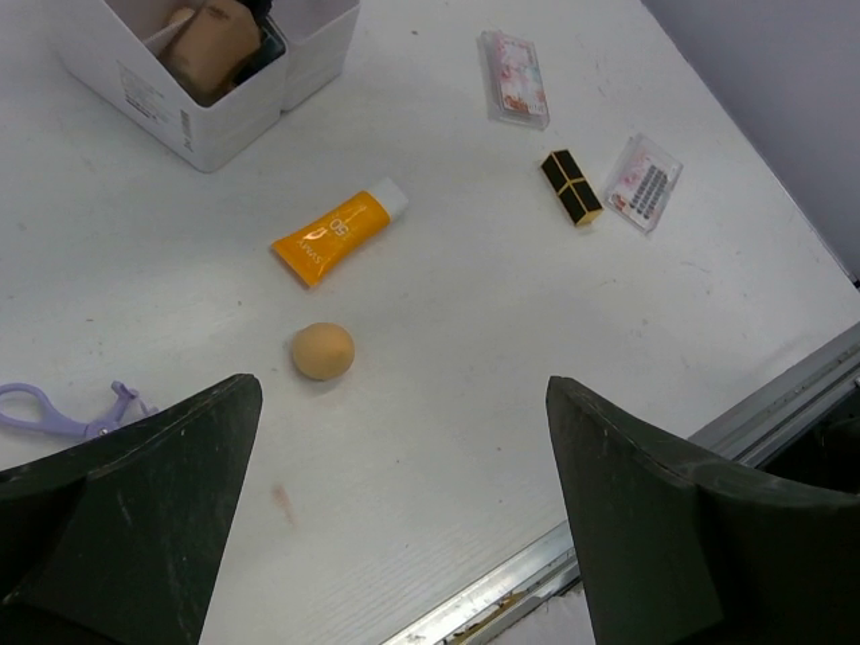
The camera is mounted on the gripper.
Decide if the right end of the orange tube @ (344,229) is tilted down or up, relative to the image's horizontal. Up.
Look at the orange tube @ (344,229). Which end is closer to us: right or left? Left.
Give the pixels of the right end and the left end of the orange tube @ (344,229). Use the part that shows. (401,190) and (287,269)
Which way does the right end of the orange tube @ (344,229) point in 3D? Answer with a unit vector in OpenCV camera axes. x=0.67, y=-0.59, z=0.46
